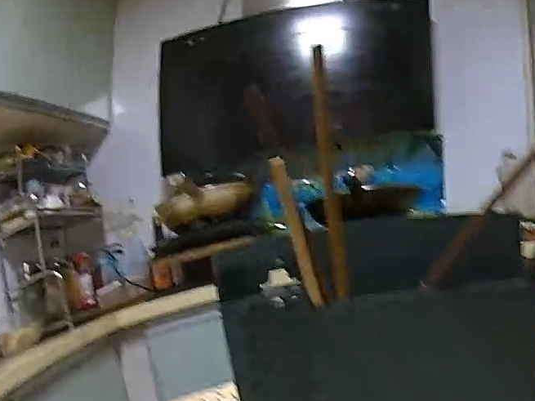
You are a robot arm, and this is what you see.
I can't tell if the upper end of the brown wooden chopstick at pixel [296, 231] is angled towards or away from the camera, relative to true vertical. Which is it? Towards.
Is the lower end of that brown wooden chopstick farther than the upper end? Yes.
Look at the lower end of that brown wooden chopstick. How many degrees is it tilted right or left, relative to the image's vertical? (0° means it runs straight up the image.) 16 deg right.
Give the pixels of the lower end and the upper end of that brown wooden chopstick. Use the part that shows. [319, 307] and [275, 156]
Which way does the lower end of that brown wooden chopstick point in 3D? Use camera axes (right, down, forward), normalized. (0.31, 0.93, 0.21)
